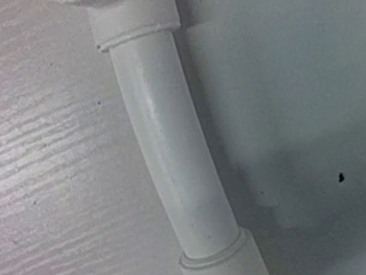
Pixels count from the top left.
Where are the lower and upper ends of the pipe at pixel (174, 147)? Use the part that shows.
(218, 253) and (139, 37)
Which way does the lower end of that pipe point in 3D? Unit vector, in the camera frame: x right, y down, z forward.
[0.34, 0.93, 0.14]
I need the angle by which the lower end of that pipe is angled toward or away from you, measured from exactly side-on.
away from me by 10 deg
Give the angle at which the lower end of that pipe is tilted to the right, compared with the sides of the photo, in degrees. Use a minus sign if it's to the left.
20
